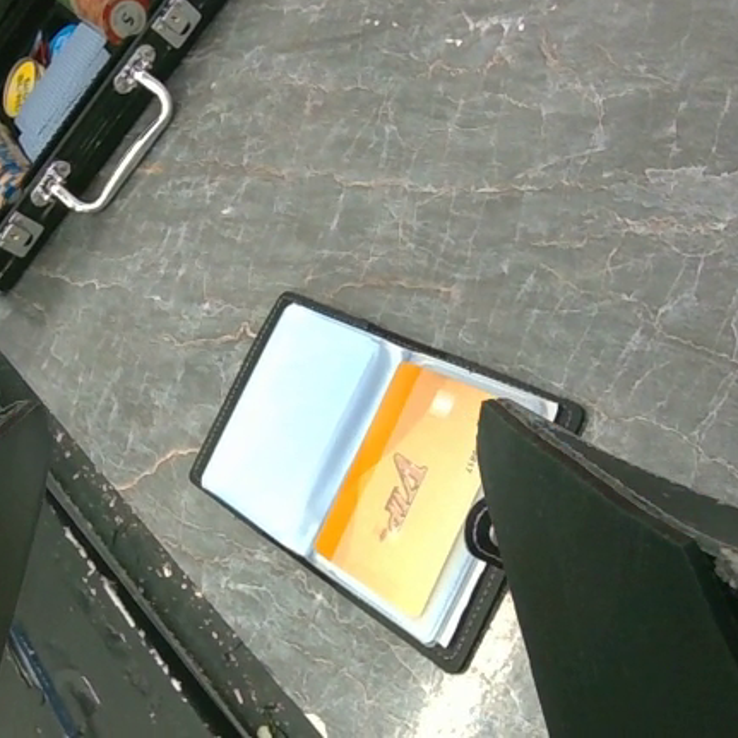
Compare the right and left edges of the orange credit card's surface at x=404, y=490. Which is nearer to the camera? the right edge
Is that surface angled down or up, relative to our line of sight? up
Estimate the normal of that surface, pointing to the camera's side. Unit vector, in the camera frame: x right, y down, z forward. [-0.50, -0.31, -0.81]
